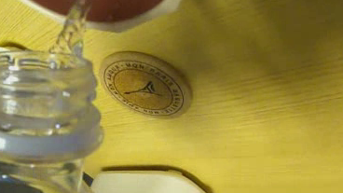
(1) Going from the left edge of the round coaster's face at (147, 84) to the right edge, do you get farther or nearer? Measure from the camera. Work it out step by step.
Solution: Normal (right, down, forward): x=-0.34, y=0.71, z=-0.62
Result: nearer
